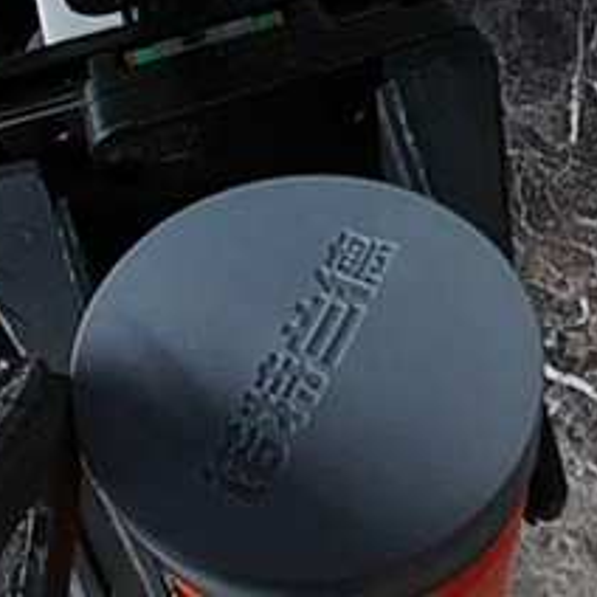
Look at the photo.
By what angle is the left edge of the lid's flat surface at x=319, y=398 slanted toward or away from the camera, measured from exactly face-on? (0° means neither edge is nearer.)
away from the camera by 8°
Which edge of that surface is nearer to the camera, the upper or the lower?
the lower edge
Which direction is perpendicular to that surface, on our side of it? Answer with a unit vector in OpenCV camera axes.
(-0.13, -0.57, -0.81)
